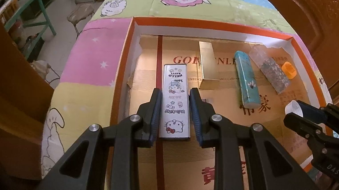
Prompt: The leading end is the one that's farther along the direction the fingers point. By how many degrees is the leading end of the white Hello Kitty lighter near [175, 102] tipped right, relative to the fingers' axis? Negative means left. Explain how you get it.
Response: Ends: upper [175, 63]; lower [174, 140]
Axis, lower to upper (right, down, forward): x=0.04, y=-0.90, z=0.43
Fingers: x=0.04, y=-0.52, z=0.85
Result: 1

